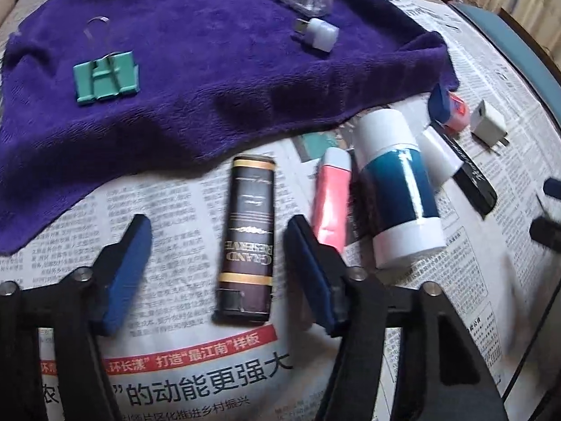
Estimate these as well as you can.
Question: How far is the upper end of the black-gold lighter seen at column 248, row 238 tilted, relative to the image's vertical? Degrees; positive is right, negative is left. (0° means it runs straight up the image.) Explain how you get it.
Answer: Ends: upper column 253, row 155; lower column 241, row 321
Result: 4

